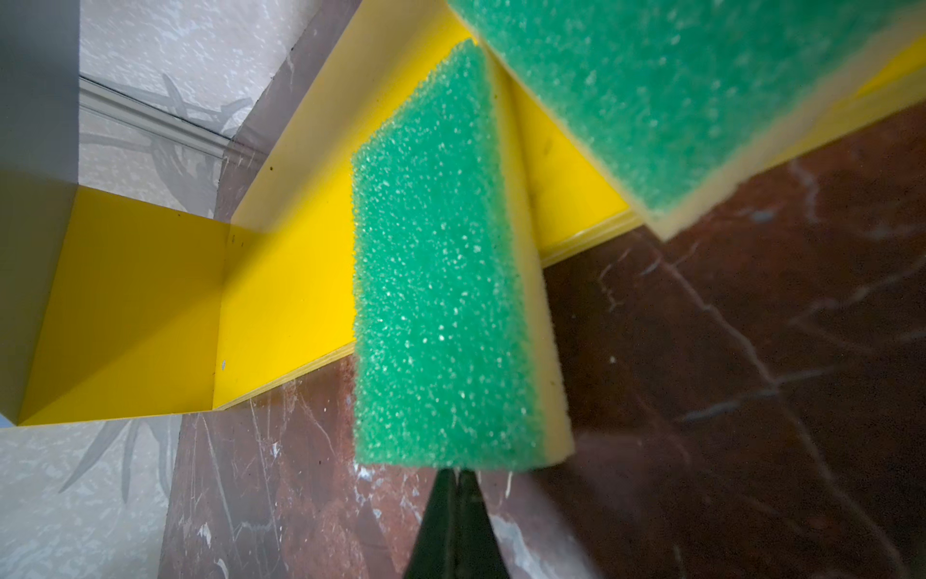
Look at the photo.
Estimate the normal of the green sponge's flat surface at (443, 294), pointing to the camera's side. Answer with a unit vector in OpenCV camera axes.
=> (-0.66, -0.16, -0.74)
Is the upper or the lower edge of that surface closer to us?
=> the lower edge
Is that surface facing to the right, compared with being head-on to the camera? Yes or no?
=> no
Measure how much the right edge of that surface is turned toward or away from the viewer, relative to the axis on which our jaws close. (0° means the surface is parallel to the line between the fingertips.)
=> toward the viewer by 44°
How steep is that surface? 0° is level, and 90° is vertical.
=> 1°
